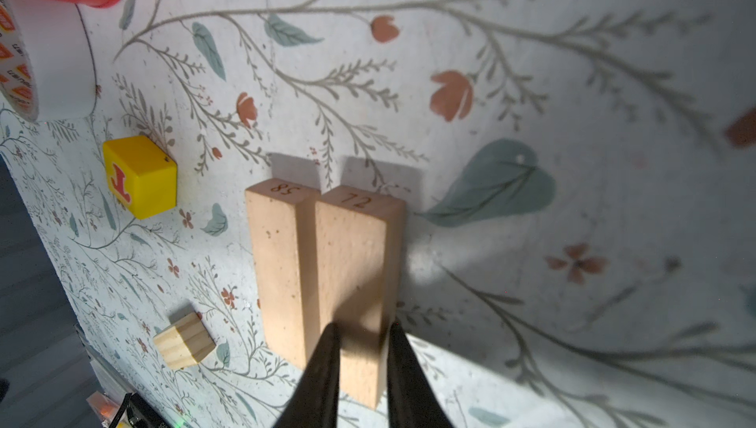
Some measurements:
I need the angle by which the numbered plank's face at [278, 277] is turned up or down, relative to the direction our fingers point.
6 degrees up
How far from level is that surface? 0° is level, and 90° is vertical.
0 degrees
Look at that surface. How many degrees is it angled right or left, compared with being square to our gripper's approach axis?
29 degrees left
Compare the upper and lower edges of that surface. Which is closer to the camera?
Upper
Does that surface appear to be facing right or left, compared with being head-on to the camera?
Left
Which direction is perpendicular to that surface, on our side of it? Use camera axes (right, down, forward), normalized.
(-0.43, 0.39, -0.82)
